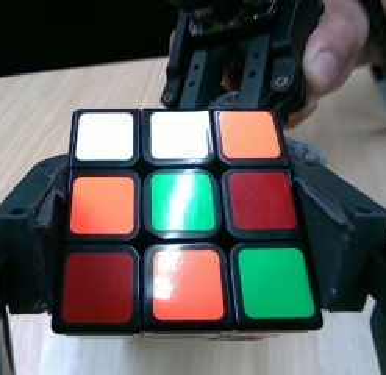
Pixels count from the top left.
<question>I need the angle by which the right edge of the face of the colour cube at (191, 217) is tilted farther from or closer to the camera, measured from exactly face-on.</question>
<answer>Farther by 6 deg.</answer>
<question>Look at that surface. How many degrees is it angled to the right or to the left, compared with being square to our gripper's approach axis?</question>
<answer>0 deg.</answer>
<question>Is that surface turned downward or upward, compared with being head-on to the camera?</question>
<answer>Up.</answer>
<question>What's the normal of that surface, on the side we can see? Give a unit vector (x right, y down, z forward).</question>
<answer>(0.10, -0.45, -0.89)</answer>
